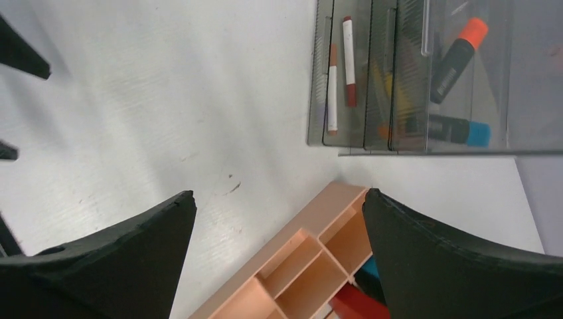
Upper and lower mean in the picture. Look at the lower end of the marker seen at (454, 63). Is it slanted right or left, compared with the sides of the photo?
Left.
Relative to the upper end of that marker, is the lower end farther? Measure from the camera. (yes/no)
No.
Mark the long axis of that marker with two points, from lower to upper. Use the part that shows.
(431, 101) and (481, 19)
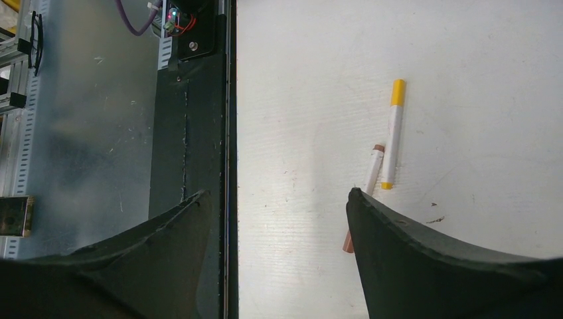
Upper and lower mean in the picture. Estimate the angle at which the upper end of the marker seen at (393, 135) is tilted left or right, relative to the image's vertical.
7 degrees right.
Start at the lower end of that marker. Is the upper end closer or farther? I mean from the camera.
Farther.
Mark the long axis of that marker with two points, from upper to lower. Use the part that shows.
(400, 79) and (386, 189)
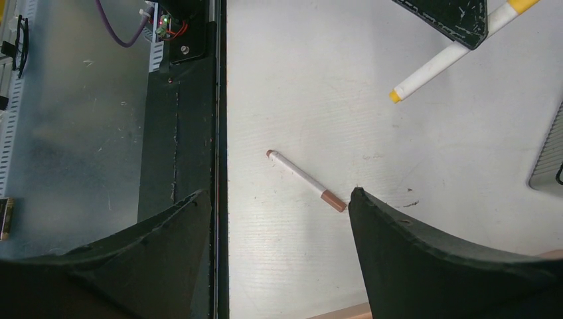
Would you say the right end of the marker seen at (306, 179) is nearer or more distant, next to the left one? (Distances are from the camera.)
Nearer.
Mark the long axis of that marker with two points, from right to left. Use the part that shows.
(344, 209) and (268, 150)
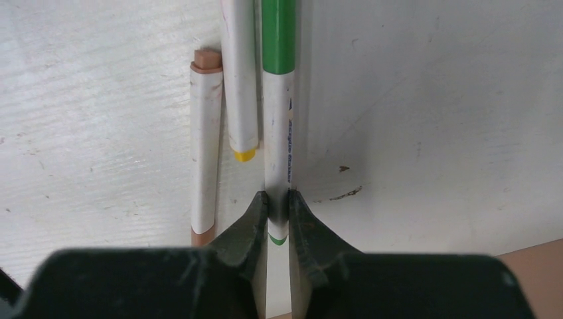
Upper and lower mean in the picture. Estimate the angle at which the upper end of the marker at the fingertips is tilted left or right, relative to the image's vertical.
1 degree right.
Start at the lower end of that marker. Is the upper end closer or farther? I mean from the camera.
Closer.
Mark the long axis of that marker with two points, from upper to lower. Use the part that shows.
(279, 0) and (276, 244)
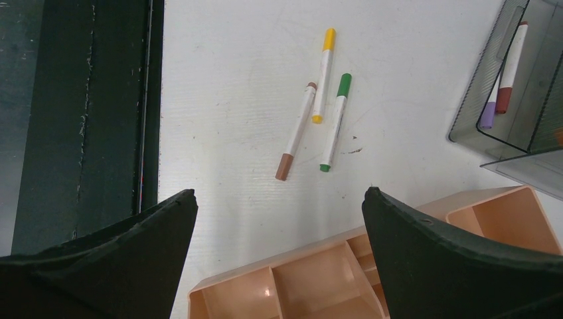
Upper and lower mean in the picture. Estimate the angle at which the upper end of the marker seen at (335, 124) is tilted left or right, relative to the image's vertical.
13 degrees right.
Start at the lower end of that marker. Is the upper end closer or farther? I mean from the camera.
Farther.
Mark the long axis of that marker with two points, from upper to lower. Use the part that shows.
(347, 73) and (324, 171)
